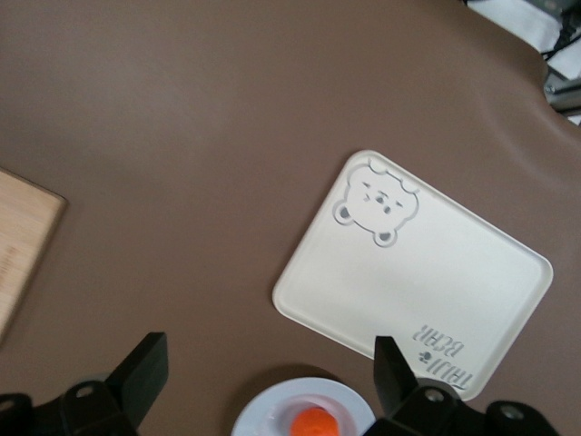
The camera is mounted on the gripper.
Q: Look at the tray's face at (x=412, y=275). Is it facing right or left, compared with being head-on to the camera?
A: Right.
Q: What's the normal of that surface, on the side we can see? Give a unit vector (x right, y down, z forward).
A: x=0.10, y=0.13, z=-0.99
